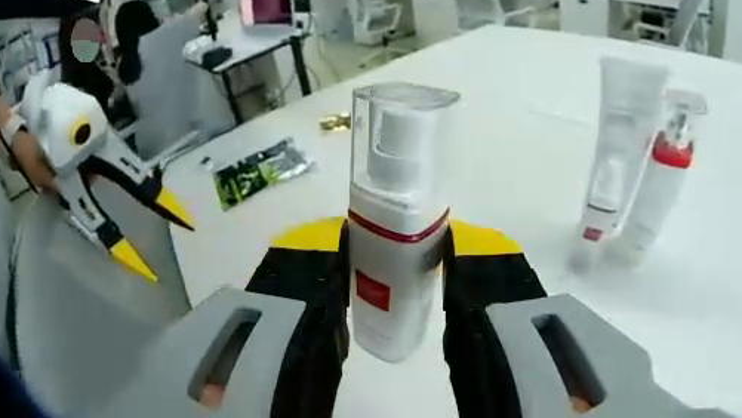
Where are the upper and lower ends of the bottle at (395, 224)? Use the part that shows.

(402, 83) and (387, 362)

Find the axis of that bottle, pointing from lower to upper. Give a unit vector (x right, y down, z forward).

(0.02, -0.88, -0.47)

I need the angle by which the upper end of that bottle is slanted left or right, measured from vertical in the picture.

3° right

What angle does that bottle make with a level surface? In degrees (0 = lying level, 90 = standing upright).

71°

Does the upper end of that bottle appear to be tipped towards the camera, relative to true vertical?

no

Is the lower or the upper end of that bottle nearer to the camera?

upper

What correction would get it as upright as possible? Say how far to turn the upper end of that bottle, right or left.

turn it 13° left

